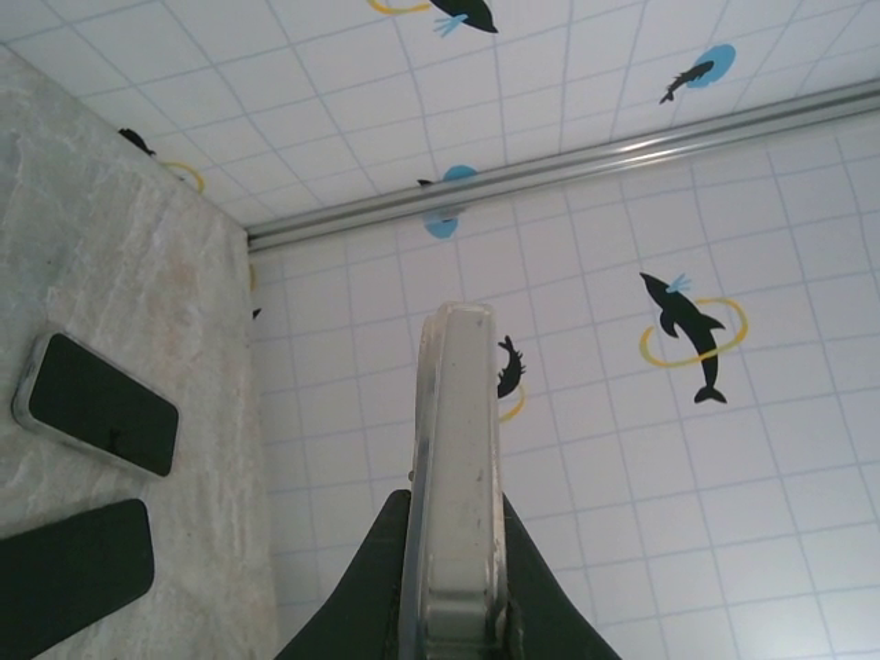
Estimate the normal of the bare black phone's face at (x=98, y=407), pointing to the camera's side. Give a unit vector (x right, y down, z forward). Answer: x=0.97, y=-0.22, z=-0.14
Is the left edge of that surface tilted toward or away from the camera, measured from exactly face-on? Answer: Toward the camera.
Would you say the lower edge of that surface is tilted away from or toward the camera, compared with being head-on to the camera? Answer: Toward the camera.
